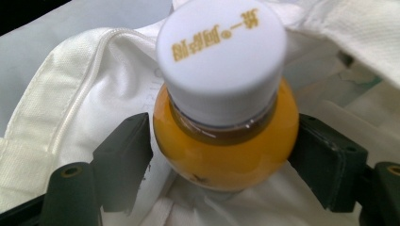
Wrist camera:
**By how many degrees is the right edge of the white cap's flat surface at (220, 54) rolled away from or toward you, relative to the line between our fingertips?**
7 degrees toward.

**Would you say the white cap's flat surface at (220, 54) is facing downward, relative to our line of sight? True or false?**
False.

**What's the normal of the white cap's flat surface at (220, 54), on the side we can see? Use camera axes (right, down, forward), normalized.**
(-0.11, -0.26, -0.96)

